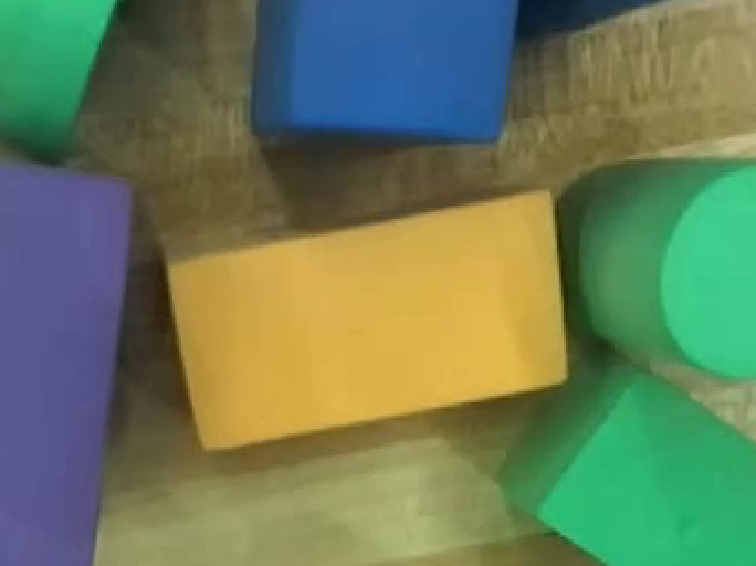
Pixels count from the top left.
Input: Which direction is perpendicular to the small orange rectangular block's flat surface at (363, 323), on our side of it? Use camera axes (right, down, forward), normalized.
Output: x=0.16, y=0.05, z=-0.99
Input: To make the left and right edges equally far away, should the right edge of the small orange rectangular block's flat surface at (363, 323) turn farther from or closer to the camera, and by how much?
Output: Turn it closer to the camera by 9°.
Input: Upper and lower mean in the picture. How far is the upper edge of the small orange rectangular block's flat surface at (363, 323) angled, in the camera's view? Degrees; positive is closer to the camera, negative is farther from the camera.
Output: 4
